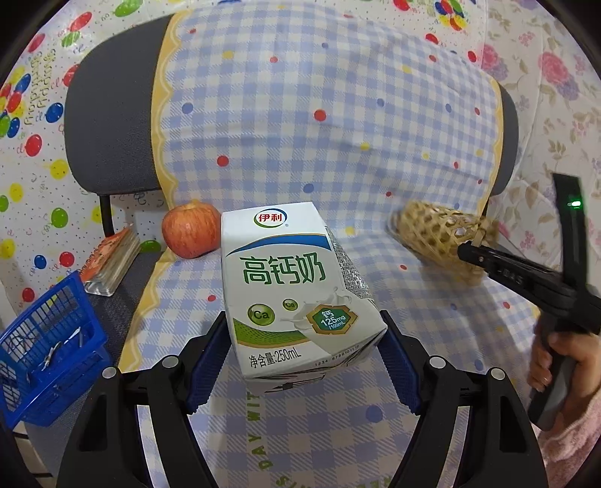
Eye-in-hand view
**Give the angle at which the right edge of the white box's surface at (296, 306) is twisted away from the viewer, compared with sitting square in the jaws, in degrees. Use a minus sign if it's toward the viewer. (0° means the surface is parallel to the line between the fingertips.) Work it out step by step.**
Normal (right, down, forward): (0.07, -0.73, -0.68)
Line between the fingertips: (1.00, 0.01, 0.01)
Result: 3

